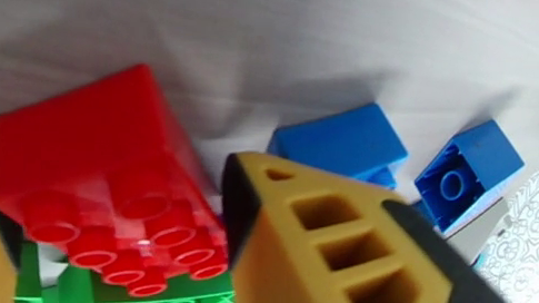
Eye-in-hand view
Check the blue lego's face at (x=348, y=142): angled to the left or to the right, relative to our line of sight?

to the right

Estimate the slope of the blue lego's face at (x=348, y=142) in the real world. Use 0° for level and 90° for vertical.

88°

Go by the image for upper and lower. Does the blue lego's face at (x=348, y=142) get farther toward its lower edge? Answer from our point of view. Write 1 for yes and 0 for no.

0

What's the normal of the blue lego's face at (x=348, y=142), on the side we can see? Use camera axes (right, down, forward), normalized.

(0.22, -0.53, -0.82)

